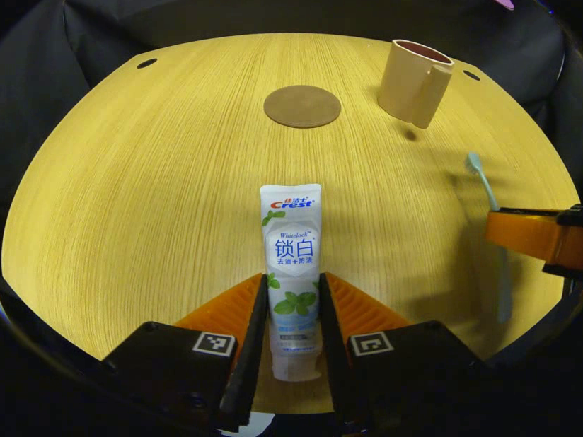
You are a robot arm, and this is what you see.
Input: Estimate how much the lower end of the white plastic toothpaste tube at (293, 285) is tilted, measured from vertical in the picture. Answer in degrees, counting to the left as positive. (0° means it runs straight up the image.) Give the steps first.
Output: Ends: lower (294, 382); upper (292, 184)
Result: 0
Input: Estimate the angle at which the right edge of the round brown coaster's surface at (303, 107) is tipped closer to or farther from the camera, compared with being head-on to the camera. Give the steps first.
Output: Normal (right, down, forward): x=0.00, y=-0.36, z=-0.93
Result: Farther from the camera by 4°
